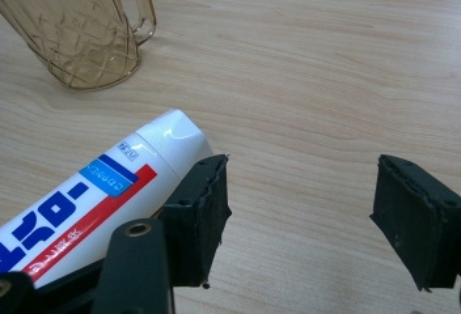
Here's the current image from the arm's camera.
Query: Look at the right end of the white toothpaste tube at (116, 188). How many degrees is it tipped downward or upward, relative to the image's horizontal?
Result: Up by 39 degrees
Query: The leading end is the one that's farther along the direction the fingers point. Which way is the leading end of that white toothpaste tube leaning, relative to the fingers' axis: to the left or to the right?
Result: Right
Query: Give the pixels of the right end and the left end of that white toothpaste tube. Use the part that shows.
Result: (195, 125) and (6, 276)
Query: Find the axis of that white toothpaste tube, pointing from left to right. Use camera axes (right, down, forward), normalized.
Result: (0.72, -0.65, 0.22)
